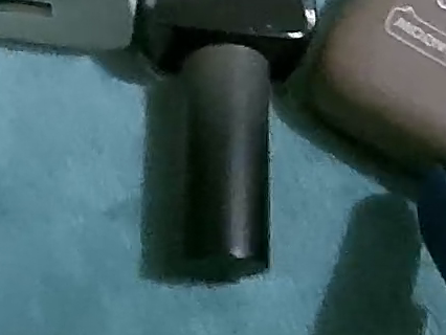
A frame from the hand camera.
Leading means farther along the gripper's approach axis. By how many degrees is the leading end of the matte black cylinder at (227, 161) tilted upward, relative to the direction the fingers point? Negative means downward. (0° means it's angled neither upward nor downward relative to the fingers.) 38
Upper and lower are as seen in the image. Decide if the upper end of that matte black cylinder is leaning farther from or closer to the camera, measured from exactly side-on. farther from the camera
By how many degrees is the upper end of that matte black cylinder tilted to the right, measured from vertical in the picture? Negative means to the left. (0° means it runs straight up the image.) -2
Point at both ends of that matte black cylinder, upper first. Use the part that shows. (222, 43) and (231, 278)
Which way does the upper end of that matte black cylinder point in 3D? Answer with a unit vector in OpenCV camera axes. [-0.04, -0.94, 0.35]
